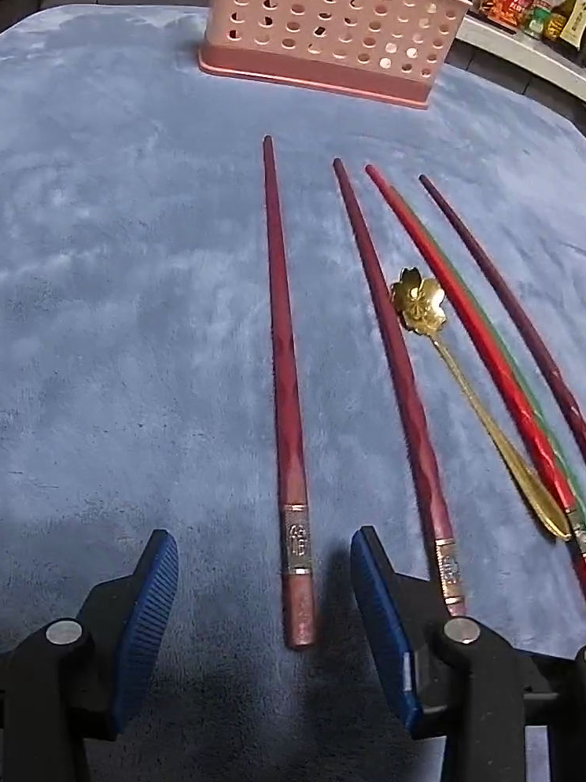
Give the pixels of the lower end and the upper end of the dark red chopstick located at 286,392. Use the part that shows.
300,649 and 267,136
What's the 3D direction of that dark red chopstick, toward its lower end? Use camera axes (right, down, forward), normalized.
(0.06, 0.85, -0.53)
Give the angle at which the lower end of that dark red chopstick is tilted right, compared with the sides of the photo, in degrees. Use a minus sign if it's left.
4
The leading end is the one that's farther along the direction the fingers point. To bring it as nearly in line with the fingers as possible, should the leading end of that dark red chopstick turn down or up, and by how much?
turn it 45° down
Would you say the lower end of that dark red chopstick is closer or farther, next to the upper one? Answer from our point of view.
closer
